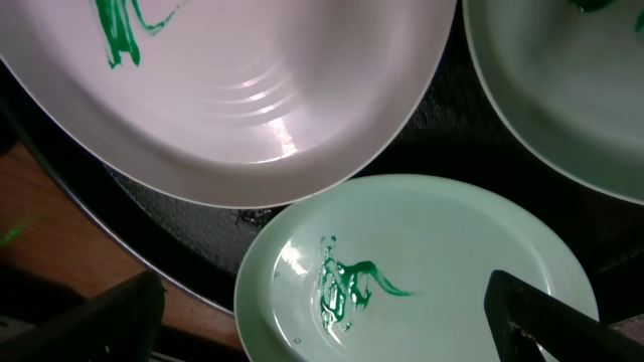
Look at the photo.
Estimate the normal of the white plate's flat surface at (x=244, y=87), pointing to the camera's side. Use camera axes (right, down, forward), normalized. [-0.15, 0.52, -0.84]
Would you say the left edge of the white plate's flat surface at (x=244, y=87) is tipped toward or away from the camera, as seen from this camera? Away.
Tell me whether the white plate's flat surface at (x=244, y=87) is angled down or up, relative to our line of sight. Down.
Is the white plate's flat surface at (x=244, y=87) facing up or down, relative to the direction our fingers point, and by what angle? 7 degrees down.
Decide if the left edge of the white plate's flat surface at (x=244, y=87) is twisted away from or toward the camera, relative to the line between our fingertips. Away.
